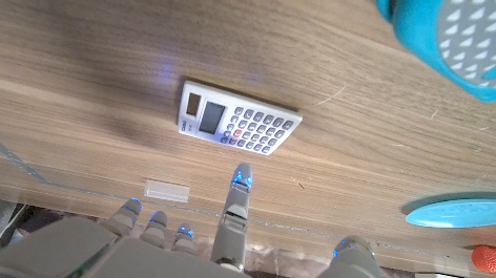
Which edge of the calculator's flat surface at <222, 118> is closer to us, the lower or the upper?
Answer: upper
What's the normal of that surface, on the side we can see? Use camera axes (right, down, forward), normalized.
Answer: x=-0.05, y=0.82, z=-0.57
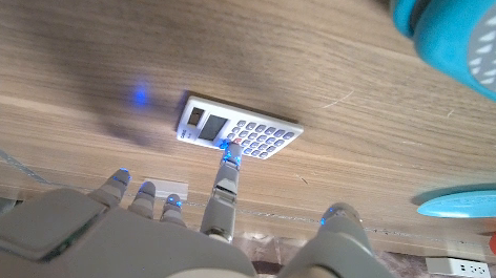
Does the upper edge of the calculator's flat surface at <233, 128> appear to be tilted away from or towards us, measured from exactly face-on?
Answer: towards
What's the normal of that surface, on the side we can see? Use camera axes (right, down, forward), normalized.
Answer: x=0.02, y=0.82, z=-0.57
